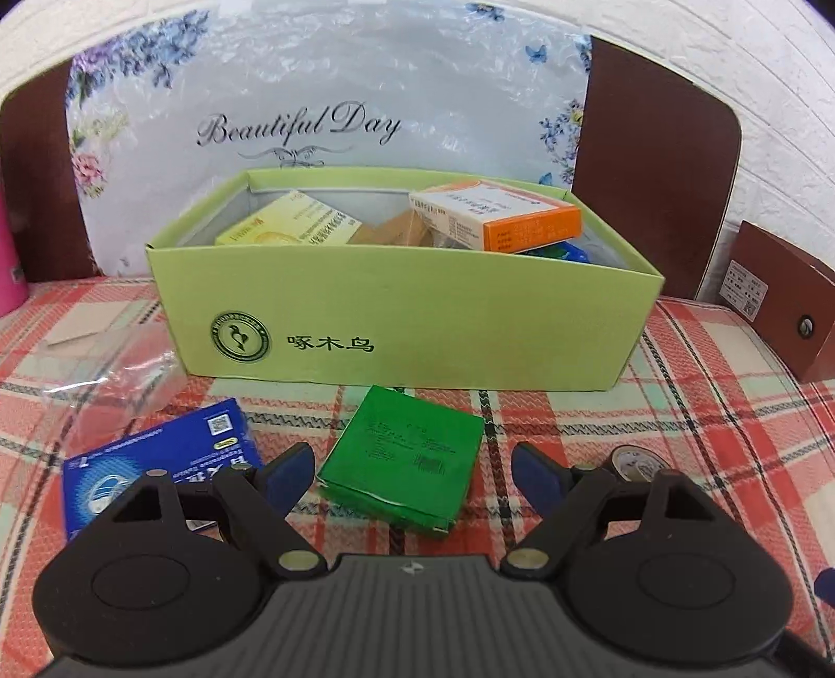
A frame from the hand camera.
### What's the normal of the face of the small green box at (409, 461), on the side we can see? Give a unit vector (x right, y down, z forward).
[0.10, -0.78, -0.62]

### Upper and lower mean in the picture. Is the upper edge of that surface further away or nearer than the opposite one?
Further away

